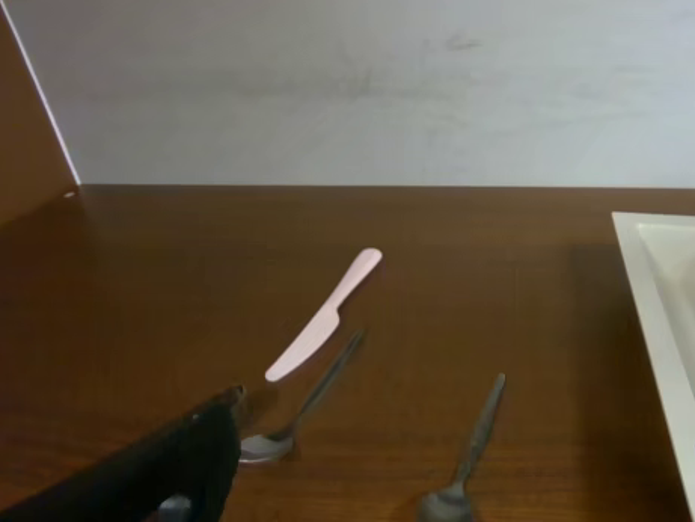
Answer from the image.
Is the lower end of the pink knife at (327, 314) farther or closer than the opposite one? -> closer
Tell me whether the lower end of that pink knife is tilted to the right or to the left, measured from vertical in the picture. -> to the left
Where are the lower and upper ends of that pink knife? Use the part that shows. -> (276, 385) and (375, 248)
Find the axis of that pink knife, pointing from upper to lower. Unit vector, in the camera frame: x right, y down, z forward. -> [-0.41, 0.54, -0.73]
